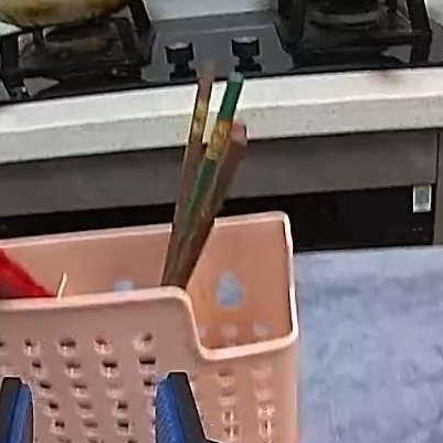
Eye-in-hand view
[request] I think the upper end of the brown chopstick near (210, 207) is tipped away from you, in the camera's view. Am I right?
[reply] no
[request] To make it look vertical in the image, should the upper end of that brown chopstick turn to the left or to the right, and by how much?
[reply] turn it 24° to the left
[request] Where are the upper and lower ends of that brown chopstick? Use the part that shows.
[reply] (245, 126) and (174, 289)
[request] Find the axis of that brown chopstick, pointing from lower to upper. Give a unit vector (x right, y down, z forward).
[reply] (0.37, -0.80, -0.47)
